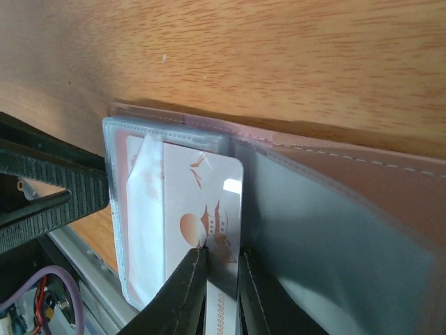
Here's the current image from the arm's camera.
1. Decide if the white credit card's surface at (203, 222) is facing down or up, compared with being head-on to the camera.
Down.
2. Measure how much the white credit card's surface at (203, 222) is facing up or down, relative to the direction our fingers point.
Up by 11°.
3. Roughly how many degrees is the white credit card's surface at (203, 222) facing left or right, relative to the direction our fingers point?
Left by 35°.
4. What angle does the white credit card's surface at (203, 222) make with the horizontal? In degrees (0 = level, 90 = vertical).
8°.
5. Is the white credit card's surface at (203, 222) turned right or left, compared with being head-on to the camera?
Left.
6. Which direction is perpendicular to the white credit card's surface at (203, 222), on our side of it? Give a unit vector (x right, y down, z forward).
[-0.56, 0.22, -0.80]
